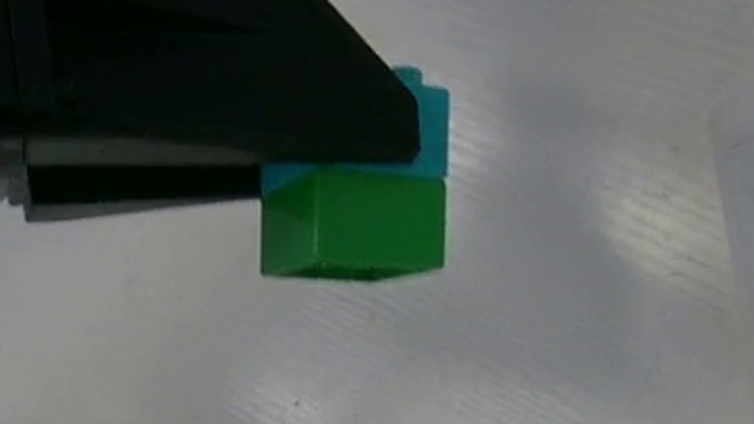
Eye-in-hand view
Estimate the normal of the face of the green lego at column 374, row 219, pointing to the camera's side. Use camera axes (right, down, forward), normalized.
(0.43, -0.08, -0.90)

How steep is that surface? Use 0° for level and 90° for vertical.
49°

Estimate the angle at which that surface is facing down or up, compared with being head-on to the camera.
5° up

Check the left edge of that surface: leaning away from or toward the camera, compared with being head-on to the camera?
toward

